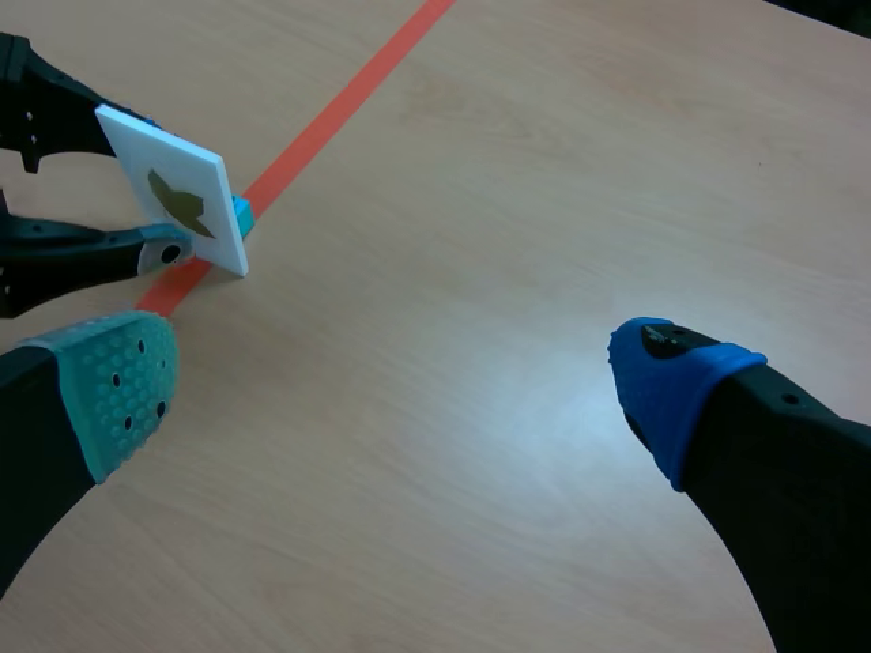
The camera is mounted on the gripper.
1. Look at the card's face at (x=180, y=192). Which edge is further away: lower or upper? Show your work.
Normal (right, down, forward): [-0.34, 0.80, -0.49]
Result: Lower.
